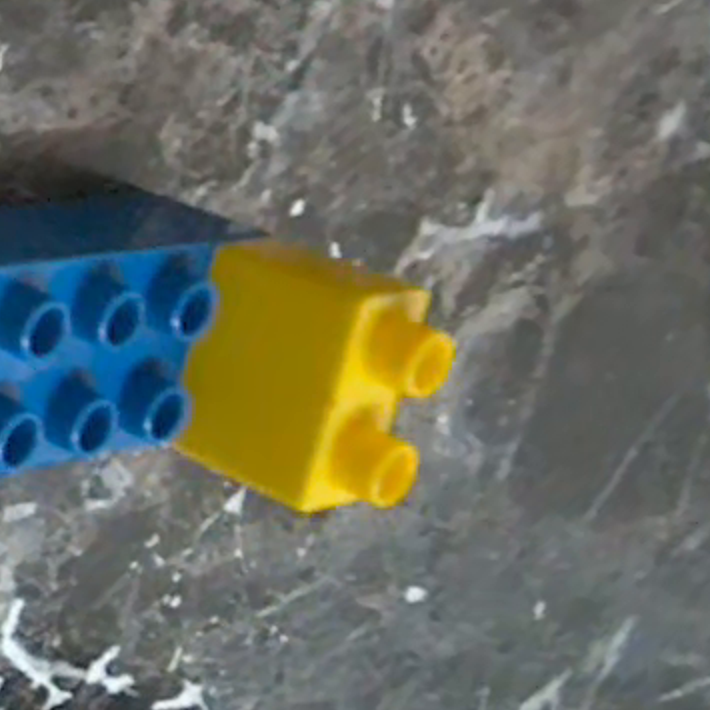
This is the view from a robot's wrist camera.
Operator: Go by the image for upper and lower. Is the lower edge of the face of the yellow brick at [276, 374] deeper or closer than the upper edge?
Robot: deeper
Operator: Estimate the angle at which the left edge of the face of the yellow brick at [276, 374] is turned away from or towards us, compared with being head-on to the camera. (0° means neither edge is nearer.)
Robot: away by 28°
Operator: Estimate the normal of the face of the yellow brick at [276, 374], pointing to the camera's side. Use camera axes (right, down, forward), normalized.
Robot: [-0.43, 0.16, -0.89]
